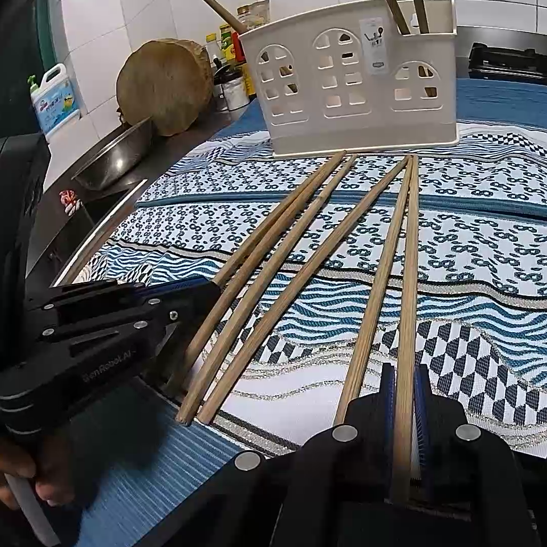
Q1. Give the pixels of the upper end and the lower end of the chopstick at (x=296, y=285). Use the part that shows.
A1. (x=407, y=158) and (x=201, y=421)

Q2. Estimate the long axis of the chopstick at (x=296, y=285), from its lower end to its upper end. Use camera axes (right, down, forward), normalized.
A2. (0.61, -0.71, 0.35)

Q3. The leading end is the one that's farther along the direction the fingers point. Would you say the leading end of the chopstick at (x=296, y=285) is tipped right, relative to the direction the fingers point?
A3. Yes.

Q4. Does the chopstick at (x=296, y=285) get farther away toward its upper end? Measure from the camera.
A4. Yes.

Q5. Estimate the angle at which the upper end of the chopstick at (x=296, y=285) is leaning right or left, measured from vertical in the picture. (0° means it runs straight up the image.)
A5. 38 degrees right.

